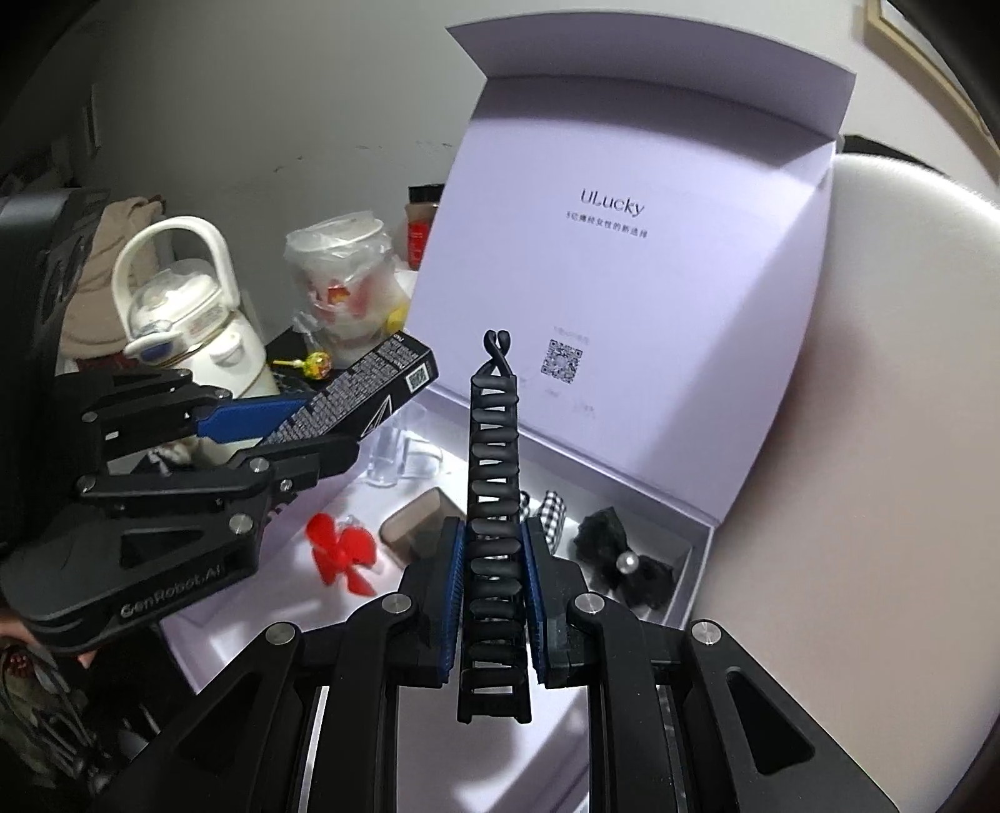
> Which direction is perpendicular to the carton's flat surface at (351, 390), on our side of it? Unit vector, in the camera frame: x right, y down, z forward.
x=-0.10, y=-0.62, z=-0.78
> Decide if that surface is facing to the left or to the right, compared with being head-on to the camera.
To the left.
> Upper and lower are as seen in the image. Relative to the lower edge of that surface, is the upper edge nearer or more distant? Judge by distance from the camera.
More distant.
